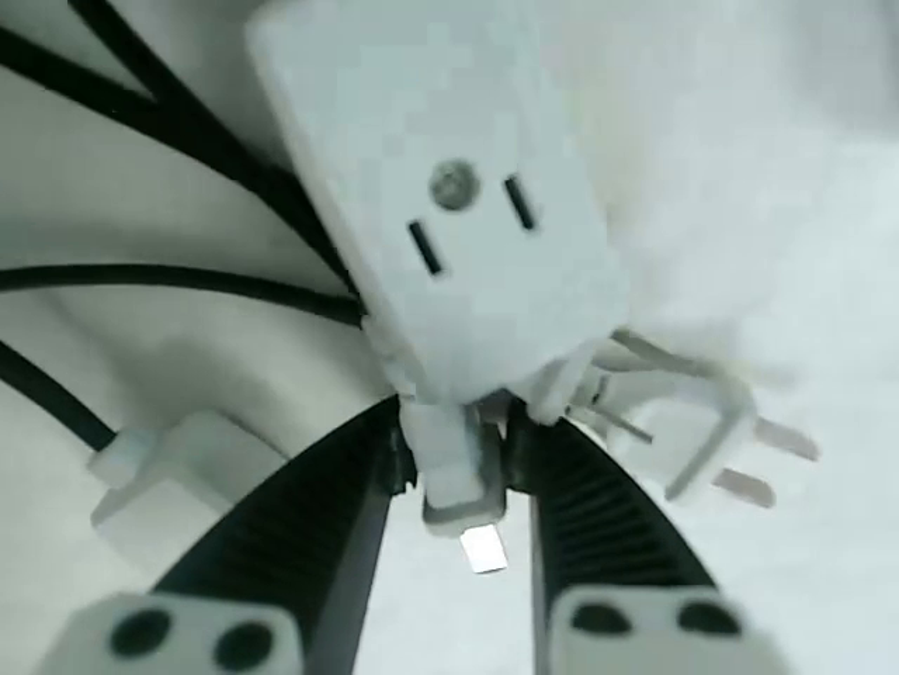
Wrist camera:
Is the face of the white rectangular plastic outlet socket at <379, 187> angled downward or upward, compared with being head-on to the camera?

Down

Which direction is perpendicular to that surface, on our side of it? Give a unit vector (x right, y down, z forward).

[0.10, 0.41, -0.91]

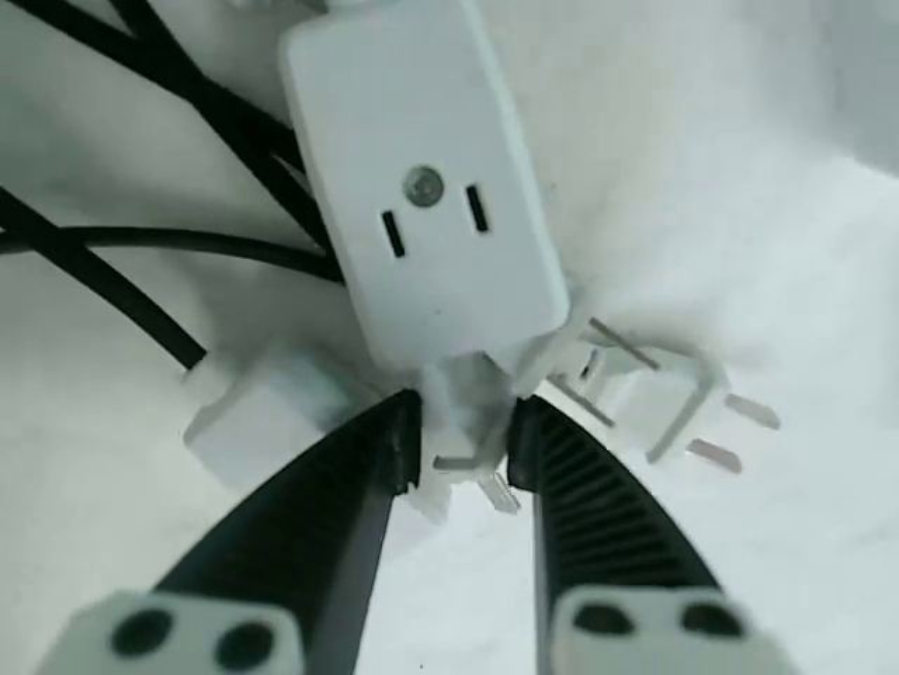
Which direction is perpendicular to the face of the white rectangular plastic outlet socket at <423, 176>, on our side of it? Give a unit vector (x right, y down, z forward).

[-0.05, 0.41, -0.91]

